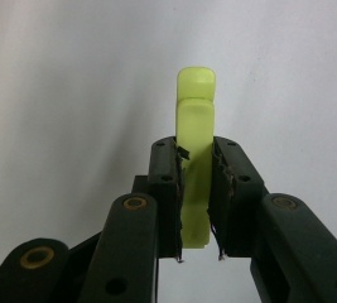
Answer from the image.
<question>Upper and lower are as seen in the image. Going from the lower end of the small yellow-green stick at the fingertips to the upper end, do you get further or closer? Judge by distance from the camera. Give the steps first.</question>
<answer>Ends: upper 197,67; lower 195,248
Axis, lower to upper (right, down, forward): (-0.02, -0.95, -0.30)
Result: closer</answer>
